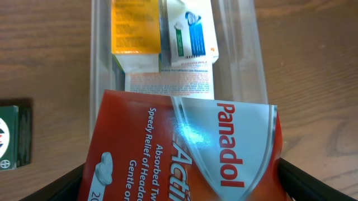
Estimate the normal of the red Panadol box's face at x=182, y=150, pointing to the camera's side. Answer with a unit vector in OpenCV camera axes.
[0.01, -0.29, -0.96]
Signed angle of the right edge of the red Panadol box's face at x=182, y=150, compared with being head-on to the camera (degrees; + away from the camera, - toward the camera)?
1
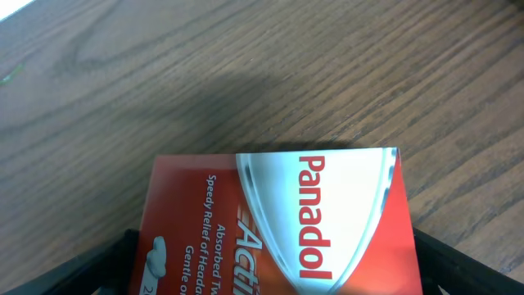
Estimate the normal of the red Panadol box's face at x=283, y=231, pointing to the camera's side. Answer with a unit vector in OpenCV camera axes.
[-0.19, -0.41, -0.89]
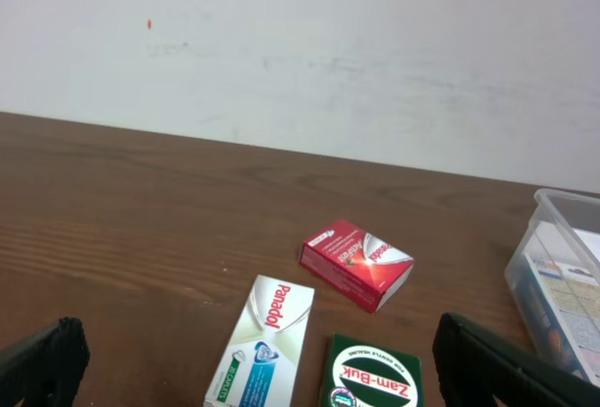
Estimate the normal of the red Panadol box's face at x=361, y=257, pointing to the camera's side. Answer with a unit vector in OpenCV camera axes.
[0.17, -0.83, -0.53]
